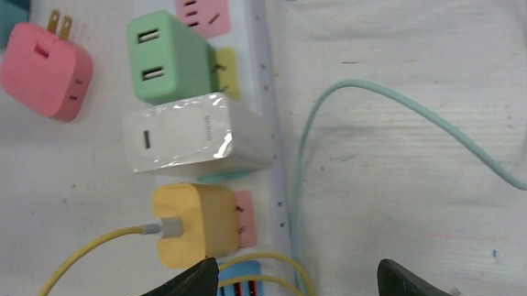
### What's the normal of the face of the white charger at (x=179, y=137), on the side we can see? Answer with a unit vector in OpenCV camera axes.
(-0.36, -0.10, -0.93)

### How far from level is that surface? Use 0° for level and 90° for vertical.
0°

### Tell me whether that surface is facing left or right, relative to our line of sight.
left

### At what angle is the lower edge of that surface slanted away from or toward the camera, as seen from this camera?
toward by 8°

